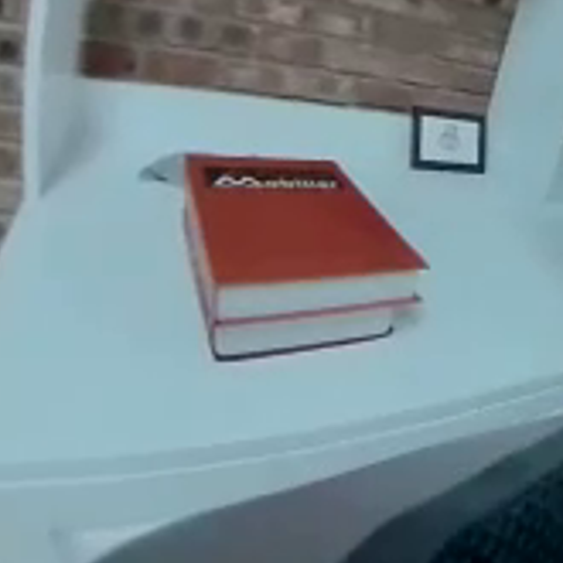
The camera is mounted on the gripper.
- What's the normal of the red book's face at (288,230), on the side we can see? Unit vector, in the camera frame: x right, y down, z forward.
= [0.07, -0.83, -0.55]
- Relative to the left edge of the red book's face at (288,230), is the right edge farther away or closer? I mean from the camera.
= farther away
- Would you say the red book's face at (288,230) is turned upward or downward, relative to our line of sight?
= upward
